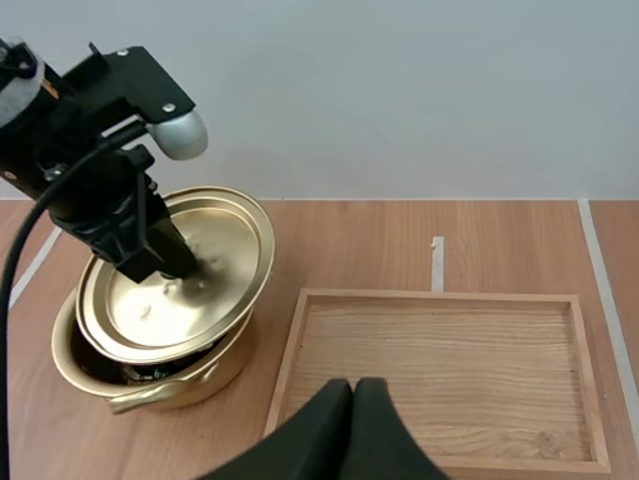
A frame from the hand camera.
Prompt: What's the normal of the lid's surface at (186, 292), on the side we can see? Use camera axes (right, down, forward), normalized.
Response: [-0.27, -0.58, -0.77]

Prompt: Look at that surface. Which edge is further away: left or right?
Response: Left.

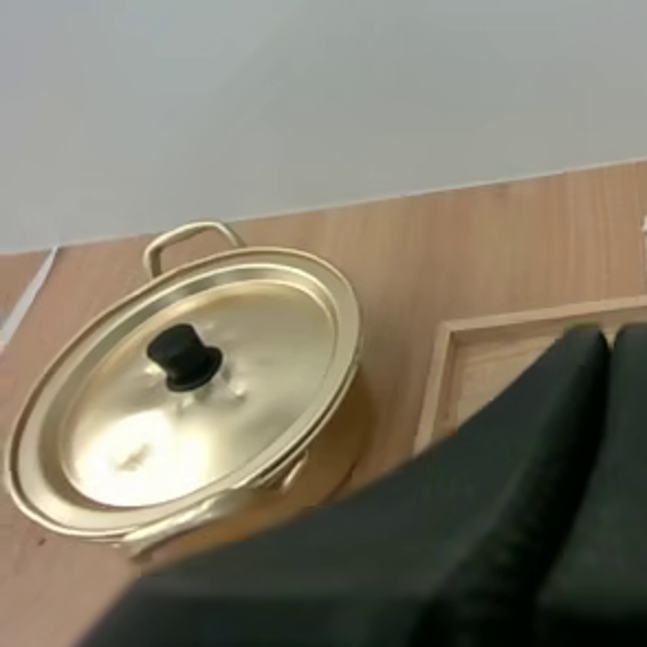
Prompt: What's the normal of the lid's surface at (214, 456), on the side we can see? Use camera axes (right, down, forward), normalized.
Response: [-0.40, -0.63, -0.66]

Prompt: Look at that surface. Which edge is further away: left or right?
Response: Left.

